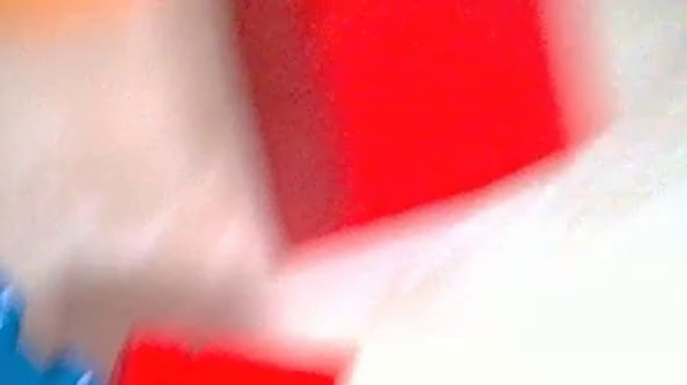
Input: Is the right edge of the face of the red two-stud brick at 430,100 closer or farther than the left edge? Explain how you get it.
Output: Normal (right, down, forward): [0.34, -0.21, -0.92]
Result: farther
